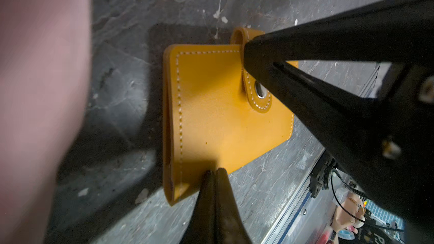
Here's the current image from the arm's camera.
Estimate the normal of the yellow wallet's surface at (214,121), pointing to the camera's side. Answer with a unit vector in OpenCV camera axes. [0.62, 0.28, -0.74]
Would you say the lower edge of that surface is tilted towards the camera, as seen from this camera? No
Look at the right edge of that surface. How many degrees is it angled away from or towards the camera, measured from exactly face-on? 39 degrees away from the camera
